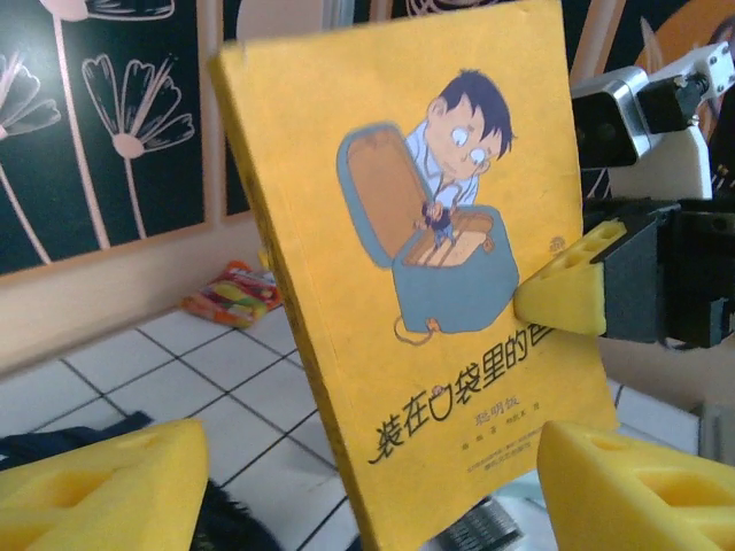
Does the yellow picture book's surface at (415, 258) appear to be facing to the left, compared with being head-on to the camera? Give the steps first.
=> Normal (right, down, forward): [0.41, 0.14, -0.90]
Result: No.
